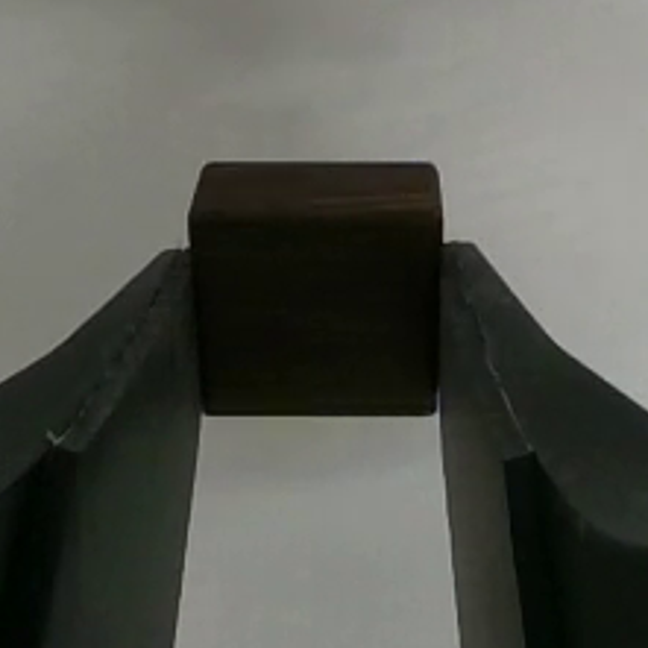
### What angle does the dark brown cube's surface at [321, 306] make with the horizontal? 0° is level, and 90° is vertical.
8°

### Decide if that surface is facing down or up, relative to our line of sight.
down

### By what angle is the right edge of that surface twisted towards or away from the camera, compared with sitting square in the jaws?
2° away from the camera

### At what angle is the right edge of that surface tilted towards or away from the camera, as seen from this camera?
0°

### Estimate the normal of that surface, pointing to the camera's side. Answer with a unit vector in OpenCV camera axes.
x=0.00, y=0.48, z=-0.88

